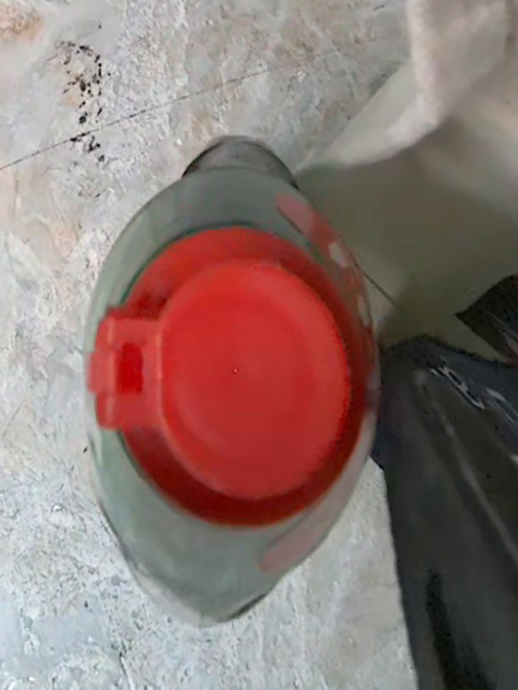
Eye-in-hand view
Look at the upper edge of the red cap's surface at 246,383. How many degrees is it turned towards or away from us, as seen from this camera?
4 degrees towards
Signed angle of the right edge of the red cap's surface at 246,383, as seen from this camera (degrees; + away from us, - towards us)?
6
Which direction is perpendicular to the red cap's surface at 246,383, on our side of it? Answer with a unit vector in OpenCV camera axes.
[0.12, 0.04, -0.99]
